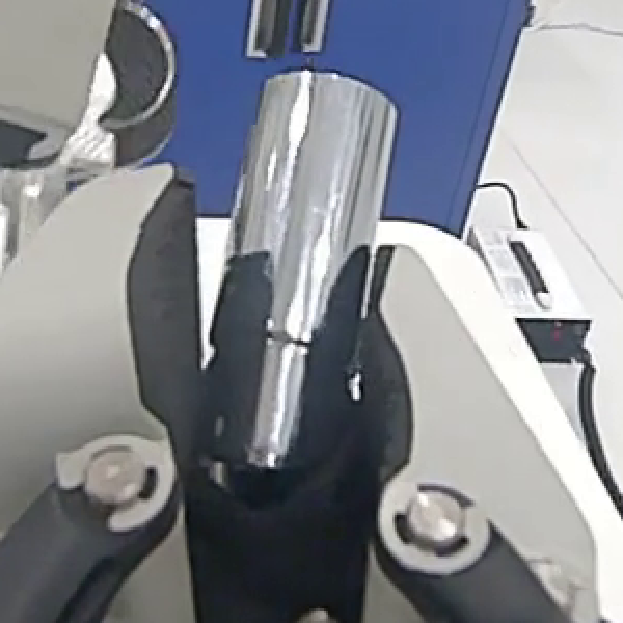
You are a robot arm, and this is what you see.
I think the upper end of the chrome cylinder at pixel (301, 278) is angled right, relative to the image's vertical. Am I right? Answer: Yes
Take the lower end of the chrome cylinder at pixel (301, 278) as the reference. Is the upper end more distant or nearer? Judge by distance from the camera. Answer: More distant
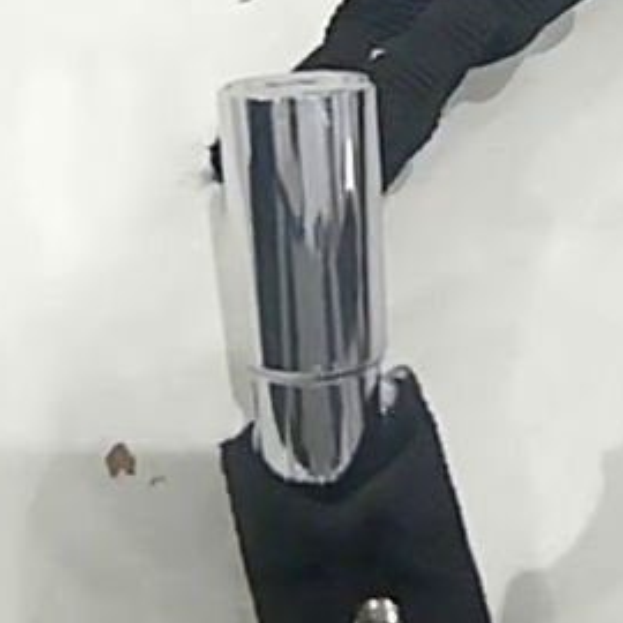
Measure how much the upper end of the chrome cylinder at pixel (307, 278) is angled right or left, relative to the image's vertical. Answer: 6 deg left
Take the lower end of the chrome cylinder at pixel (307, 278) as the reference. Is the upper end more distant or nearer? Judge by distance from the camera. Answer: Nearer
